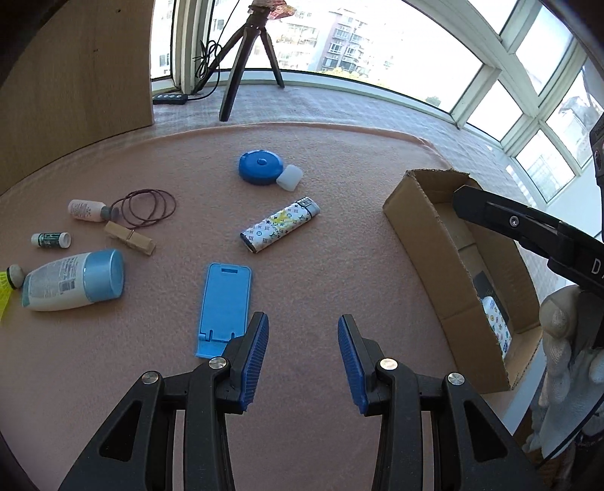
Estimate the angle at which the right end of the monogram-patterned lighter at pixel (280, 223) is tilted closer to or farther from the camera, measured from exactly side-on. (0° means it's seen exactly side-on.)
Farther by 30°.
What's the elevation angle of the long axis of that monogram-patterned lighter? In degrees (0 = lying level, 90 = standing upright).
0°.
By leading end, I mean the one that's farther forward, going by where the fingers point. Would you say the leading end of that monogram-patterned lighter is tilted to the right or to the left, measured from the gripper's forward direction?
Right.
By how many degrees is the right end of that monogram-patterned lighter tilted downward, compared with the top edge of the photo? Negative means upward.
-31
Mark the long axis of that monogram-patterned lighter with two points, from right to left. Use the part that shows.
(316, 202) and (245, 245)
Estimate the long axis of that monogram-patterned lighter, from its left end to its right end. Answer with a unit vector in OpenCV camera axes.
(0.70, -0.50, 0.50)
